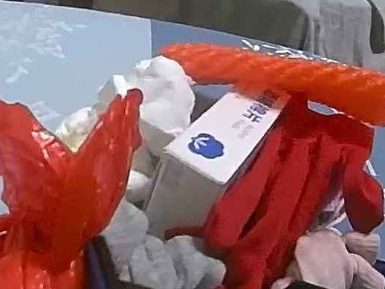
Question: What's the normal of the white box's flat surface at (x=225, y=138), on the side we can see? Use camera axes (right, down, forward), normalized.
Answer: [0.26, -0.77, -0.58]

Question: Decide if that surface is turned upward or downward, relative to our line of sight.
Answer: up

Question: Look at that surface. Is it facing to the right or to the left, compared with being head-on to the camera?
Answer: right

